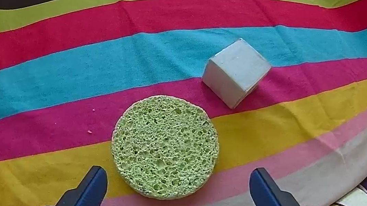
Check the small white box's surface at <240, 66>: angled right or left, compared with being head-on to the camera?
Right.
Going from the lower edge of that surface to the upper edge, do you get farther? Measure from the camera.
Yes.
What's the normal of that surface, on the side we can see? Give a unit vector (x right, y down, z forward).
[0.13, -0.42, -0.90]
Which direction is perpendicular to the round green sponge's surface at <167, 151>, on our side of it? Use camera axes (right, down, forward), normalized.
[0.15, -0.45, -0.88]
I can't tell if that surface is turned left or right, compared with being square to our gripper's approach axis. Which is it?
Right.
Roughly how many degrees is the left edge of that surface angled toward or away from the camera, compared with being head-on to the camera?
Toward the camera by 5°.
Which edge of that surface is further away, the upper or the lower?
The upper edge.
